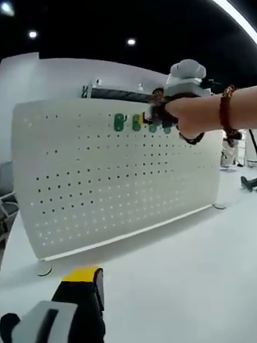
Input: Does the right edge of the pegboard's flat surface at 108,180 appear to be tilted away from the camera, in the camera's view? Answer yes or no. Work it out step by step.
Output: Normal (right, down, forward): [0.43, 0.15, -0.89]
Result: yes
